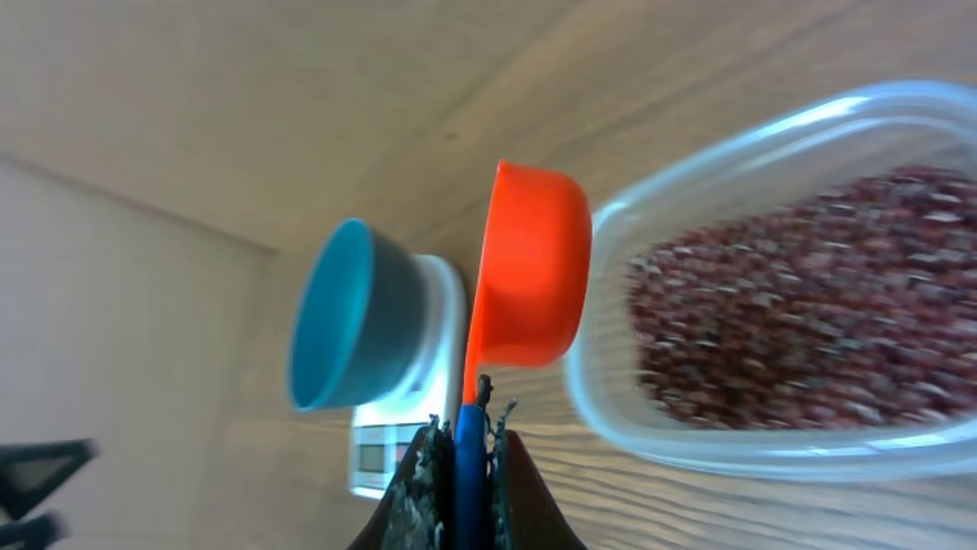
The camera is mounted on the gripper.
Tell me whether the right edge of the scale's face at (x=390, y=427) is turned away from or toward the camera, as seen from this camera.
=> toward
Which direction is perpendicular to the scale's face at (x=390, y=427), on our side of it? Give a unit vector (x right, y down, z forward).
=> x=-0.77, y=-0.19, z=-0.60
